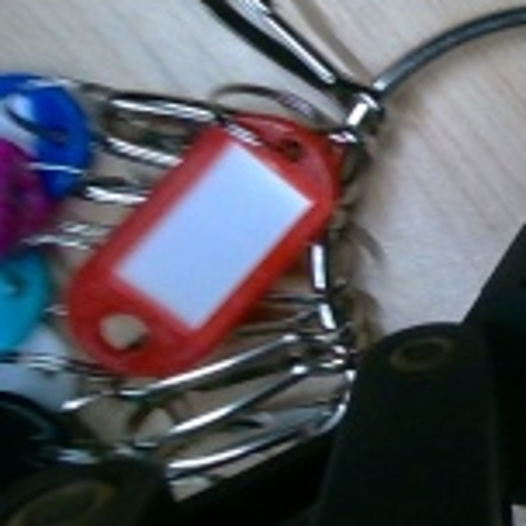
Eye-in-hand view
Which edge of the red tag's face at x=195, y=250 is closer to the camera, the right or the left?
the right edge
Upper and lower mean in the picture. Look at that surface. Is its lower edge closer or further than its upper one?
further
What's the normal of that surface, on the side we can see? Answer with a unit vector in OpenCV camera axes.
[-0.40, 0.21, -0.89]
